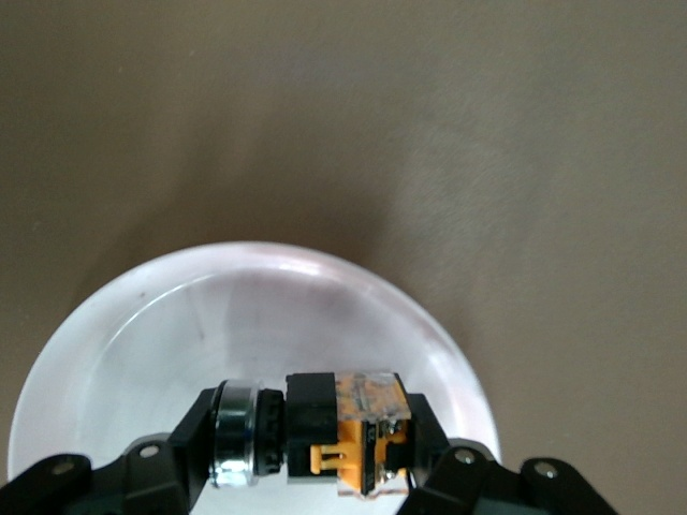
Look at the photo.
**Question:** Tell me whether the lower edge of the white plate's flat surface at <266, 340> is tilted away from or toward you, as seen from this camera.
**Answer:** Away

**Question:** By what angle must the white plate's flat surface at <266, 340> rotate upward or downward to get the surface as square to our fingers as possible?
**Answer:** Turn it 2 degrees up

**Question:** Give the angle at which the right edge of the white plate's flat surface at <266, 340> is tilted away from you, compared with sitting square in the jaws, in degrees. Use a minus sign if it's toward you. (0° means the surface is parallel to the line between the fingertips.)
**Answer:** -1

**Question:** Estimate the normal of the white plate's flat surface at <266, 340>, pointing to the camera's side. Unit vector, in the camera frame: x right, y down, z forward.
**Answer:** [-0.01, 0.15, -0.99]

